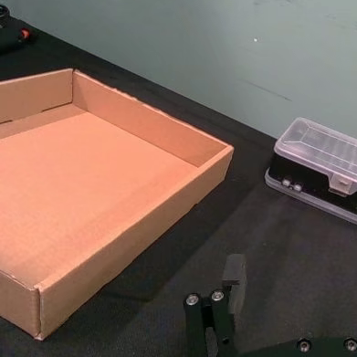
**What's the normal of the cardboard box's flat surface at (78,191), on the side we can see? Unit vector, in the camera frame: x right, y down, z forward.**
(0.15, -0.79, -0.59)

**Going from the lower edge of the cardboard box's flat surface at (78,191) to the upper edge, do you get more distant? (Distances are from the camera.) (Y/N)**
Y

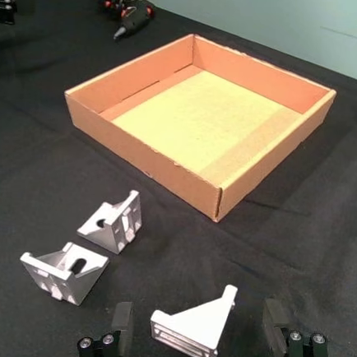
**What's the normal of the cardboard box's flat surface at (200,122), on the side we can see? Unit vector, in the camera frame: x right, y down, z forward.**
(0.03, -0.71, -0.71)

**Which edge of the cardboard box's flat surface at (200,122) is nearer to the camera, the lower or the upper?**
Lower

